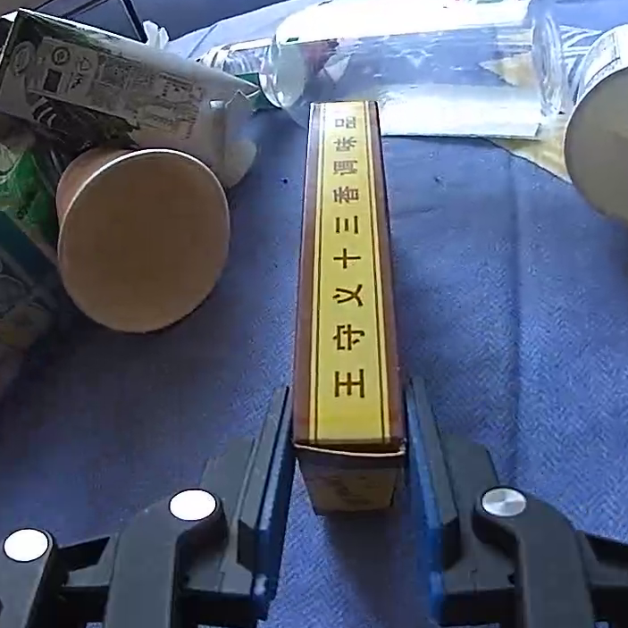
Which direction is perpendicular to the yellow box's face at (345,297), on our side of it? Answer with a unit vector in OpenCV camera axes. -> (-0.10, -0.59, -0.80)
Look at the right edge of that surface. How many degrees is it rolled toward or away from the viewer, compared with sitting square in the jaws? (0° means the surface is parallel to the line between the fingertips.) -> 3 degrees toward the viewer
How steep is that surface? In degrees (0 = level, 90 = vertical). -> 14 degrees
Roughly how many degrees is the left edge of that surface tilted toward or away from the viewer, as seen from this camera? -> 4 degrees away from the viewer
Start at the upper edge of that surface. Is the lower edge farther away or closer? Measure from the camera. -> closer
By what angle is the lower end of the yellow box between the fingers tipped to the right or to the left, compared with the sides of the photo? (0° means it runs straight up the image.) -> 0 degrees
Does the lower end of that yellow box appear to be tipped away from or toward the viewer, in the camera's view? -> toward the viewer
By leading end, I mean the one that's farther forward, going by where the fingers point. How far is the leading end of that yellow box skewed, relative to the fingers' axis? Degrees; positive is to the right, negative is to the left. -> 0
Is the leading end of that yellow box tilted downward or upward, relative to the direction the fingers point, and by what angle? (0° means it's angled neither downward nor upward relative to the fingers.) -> 34 degrees upward
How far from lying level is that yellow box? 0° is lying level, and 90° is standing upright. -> 1 degree
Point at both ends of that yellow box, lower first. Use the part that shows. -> (345,512) and (345,102)
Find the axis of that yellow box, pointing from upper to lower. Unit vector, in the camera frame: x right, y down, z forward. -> (-0.04, 0.81, -0.59)
